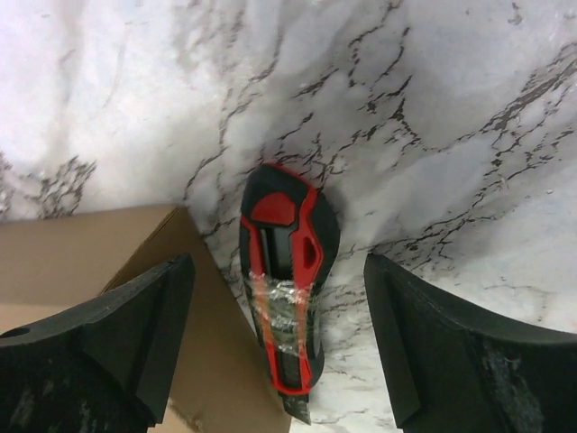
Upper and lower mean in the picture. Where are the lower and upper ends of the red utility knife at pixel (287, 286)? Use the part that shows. (292, 423) and (282, 163)
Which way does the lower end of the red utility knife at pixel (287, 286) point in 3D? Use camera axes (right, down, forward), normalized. x=0.03, y=0.82, z=0.57
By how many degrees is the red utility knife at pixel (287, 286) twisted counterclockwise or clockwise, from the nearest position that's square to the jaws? 0°
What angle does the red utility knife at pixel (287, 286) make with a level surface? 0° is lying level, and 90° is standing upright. 2°
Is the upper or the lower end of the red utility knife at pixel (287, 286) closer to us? the upper end
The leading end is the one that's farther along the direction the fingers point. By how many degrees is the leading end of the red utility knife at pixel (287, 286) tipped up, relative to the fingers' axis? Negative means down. 75
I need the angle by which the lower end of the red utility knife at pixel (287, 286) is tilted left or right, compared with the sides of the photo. 2° right
